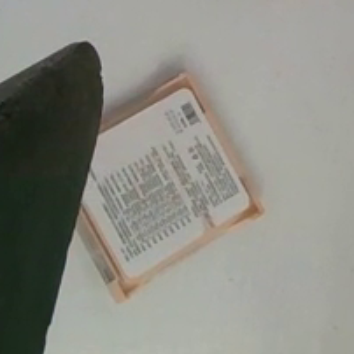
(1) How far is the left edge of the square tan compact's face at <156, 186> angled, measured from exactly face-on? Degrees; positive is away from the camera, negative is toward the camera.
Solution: -4
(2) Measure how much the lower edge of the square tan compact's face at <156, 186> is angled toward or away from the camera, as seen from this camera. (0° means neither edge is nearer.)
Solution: away from the camera by 7°
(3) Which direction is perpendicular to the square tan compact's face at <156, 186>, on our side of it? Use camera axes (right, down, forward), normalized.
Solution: x=0.09, y=0.12, z=-0.99
